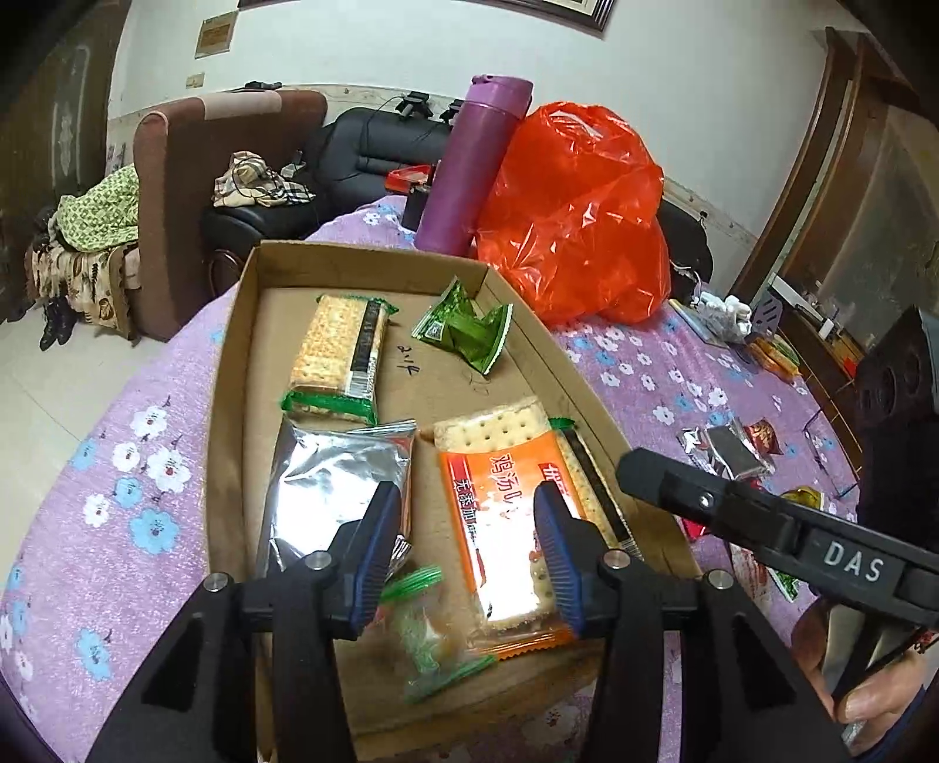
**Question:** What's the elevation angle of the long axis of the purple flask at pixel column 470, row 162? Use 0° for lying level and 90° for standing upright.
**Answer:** 80°

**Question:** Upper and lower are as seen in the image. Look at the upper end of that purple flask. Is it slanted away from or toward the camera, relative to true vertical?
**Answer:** away from the camera

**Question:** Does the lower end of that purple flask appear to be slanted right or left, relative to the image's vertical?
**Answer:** left

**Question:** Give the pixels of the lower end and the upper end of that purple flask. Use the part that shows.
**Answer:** column 438, row 255 and column 506, row 72

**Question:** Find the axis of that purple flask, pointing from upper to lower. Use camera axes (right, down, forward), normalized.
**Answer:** [-0.32, 0.79, 0.52]

